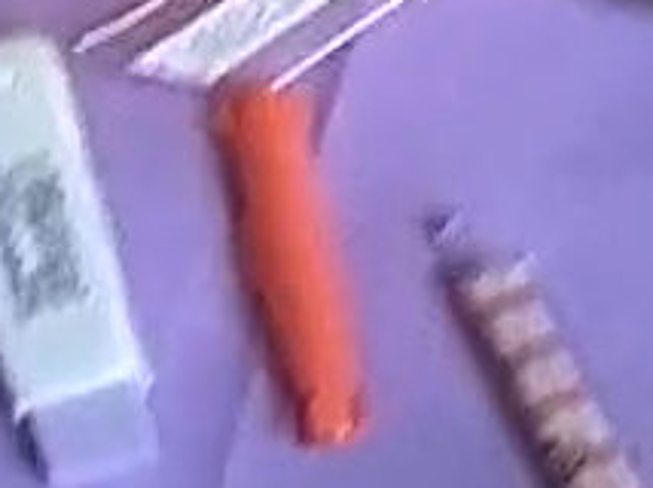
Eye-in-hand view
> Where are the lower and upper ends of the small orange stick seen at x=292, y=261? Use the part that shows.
x=337, y=443 and x=253, y=76
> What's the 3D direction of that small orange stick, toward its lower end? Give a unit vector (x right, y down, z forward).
x=0.20, y=0.88, z=-0.43
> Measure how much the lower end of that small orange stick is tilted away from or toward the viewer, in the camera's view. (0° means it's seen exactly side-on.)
Toward the viewer by 25 degrees.
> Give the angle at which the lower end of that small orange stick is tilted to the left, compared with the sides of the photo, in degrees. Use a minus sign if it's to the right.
-13
